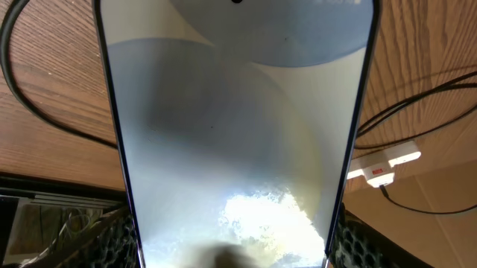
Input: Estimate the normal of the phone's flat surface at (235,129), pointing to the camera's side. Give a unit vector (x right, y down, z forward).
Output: x=-0.01, y=0.38, z=-0.92
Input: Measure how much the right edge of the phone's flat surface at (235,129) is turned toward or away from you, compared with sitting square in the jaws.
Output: Toward me by 1°
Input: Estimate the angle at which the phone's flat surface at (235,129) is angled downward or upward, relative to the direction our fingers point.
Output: Upward by 3°
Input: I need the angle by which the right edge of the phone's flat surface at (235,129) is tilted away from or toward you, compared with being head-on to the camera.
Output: Toward me by 2°
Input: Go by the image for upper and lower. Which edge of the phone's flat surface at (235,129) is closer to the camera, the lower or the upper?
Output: The upper edge
